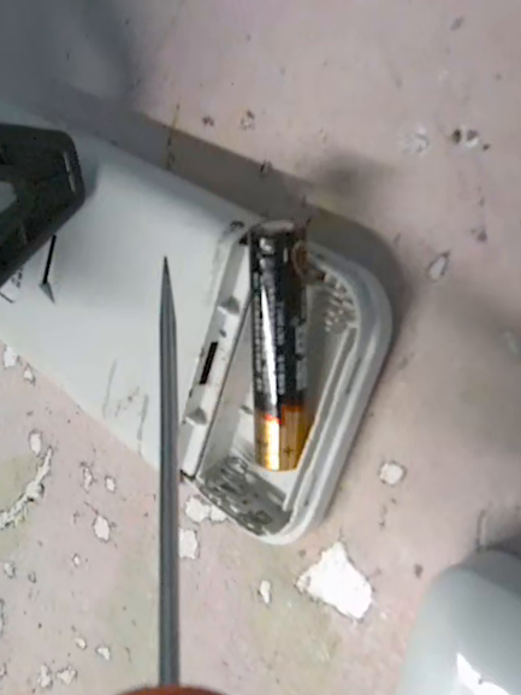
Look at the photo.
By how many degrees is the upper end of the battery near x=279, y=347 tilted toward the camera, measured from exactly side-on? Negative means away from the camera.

7

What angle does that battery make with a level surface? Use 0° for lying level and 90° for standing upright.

5 degrees.

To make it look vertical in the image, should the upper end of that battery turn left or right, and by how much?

Turn it 1 degree right.

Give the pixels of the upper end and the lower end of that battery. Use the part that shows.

x=276, y=220 and x=282, y=471

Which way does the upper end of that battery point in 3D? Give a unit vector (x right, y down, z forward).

x=-0.03, y=-0.99, z=-0.12

